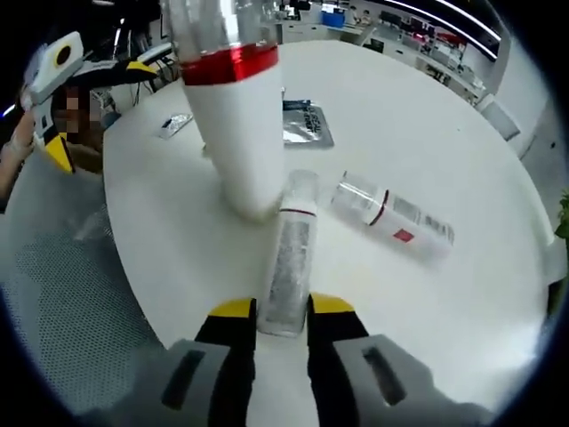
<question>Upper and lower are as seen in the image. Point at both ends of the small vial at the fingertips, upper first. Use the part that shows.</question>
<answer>(306, 170) and (276, 335)</answer>
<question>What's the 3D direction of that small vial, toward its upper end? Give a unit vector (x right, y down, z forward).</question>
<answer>x=0.19, y=-0.84, z=0.51</answer>
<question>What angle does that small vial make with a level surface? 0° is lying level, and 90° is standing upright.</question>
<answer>3 deg</answer>
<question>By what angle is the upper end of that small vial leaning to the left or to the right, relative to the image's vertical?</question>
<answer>10 deg right</answer>
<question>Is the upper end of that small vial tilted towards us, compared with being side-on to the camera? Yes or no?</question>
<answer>no</answer>
